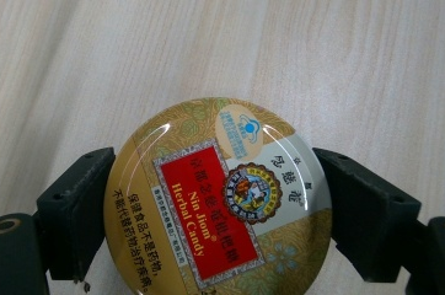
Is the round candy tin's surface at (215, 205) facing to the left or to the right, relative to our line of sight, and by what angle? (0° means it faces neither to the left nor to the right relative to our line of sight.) right by 4°
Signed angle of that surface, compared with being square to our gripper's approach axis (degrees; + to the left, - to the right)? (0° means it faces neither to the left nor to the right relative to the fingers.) 2
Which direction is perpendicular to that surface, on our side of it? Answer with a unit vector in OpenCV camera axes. [0.10, -0.18, -0.98]
